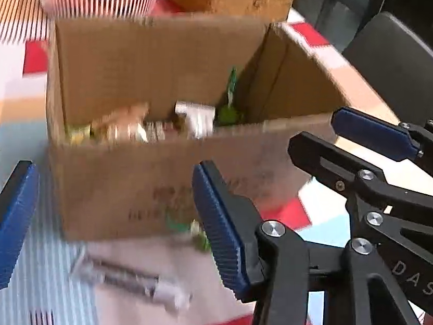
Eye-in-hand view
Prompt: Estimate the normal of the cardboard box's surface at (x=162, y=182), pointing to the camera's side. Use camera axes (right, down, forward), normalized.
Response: [0.32, 0.81, -0.50]

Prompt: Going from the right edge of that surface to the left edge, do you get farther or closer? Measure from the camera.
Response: closer

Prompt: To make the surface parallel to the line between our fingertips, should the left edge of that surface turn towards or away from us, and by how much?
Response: turn it 7° away from us

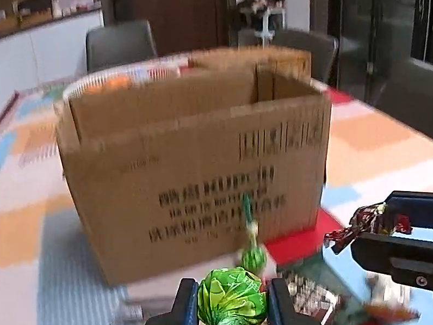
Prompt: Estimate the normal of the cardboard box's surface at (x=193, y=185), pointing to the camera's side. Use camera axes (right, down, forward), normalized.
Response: [0.33, 0.46, -0.83]

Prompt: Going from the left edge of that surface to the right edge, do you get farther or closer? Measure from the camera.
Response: farther

